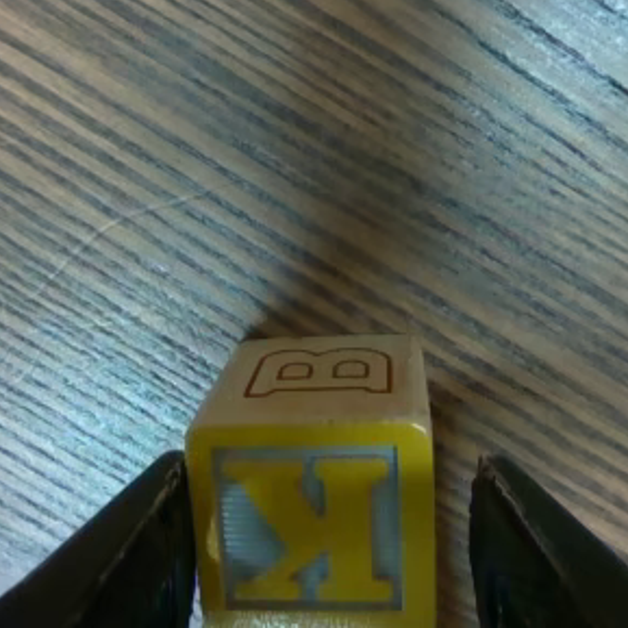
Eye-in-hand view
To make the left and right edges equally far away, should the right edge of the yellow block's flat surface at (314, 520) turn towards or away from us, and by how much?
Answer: Turn it away from us by 5°
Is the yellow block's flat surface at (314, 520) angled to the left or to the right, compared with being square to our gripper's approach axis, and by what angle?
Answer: To the left by 3°
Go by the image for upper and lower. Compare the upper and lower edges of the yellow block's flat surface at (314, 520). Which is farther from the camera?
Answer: The lower edge
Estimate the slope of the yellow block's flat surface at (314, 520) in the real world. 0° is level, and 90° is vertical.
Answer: 3°
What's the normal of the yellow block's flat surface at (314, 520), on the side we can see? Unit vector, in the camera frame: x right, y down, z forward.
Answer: (-0.08, 0.26, -0.96)
